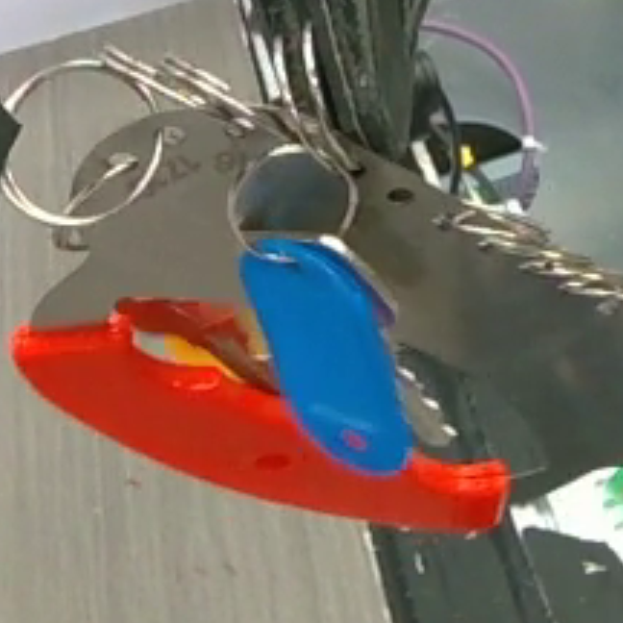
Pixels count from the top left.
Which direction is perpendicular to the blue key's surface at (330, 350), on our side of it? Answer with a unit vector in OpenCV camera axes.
x=-0.27, y=0.64, z=-0.72
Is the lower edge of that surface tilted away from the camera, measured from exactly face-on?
yes
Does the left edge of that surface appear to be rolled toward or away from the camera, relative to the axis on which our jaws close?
away
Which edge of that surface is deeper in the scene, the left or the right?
left
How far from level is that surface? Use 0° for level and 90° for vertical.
73 deg
